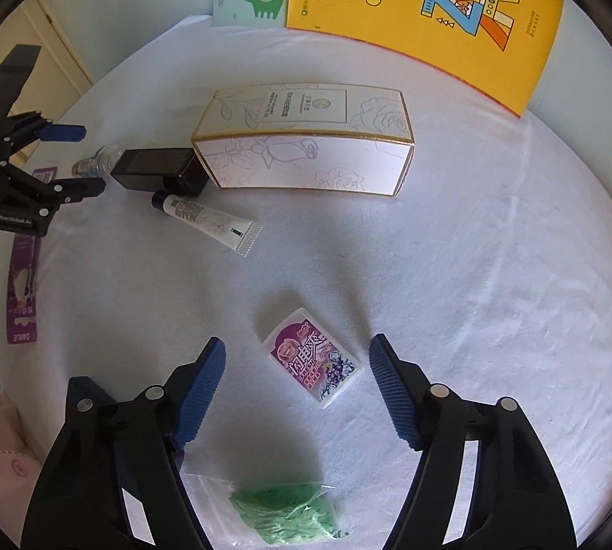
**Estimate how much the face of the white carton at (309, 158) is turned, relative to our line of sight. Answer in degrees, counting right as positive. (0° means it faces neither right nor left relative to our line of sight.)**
-8

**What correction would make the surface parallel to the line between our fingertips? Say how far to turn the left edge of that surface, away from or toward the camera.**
Turn it toward the camera by 6 deg

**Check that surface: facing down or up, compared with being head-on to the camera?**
Down

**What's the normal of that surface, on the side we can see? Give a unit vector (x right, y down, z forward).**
x=-0.10, y=0.95, z=-0.30

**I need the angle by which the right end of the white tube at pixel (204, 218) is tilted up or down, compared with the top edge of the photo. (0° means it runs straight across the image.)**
Down by 25 deg

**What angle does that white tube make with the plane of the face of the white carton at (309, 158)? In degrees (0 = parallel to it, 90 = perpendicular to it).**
19 deg

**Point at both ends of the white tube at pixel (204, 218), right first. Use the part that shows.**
(255, 242) and (153, 195)

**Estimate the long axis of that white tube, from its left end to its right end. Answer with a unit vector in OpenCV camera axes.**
x=0.90, y=0.43, z=-0.05

